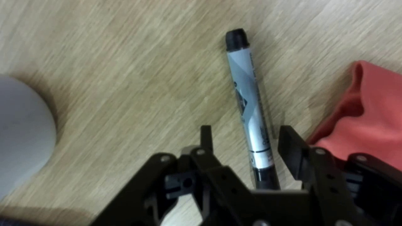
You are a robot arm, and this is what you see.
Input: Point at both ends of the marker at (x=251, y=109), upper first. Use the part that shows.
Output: (x=234, y=29) and (x=268, y=190)
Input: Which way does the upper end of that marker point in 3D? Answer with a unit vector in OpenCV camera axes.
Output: [-0.25, -0.94, -0.24]
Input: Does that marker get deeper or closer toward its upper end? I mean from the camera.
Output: closer
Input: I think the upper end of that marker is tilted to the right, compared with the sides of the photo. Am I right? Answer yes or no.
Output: no
